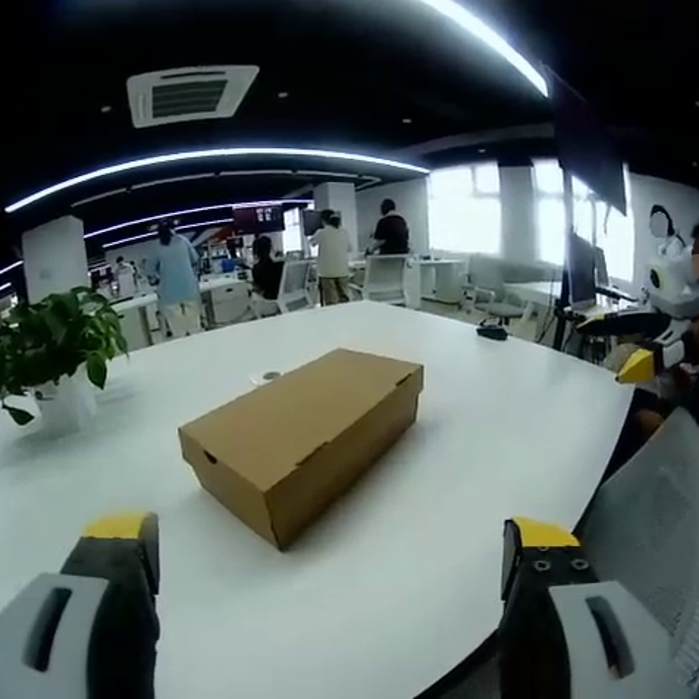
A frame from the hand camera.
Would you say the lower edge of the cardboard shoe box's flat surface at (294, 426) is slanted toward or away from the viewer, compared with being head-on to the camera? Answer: Toward the viewer
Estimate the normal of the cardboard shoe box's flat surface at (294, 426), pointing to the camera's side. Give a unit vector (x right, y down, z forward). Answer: x=-0.05, y=-0.94, z=-0.33
